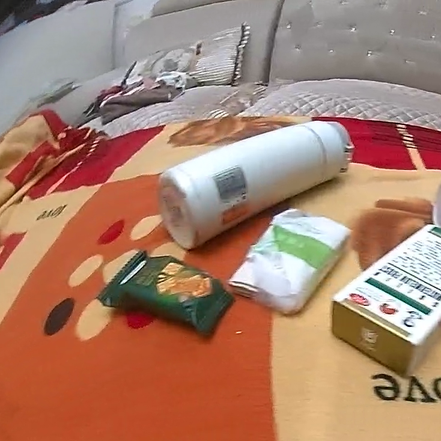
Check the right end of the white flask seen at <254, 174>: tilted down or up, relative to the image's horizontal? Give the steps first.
Ends: right <350, 139>; left <163, 221>
Result: up
